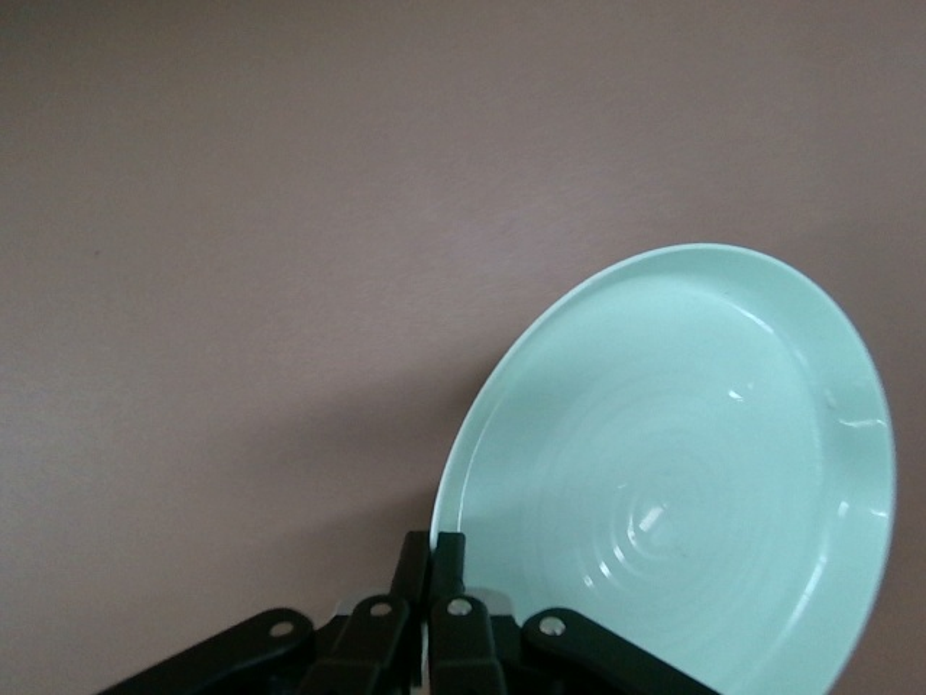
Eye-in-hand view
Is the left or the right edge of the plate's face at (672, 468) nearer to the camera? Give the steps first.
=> Normal (right, down, forward): [0.20, 0.14, -0.97]
Result: The left edge.
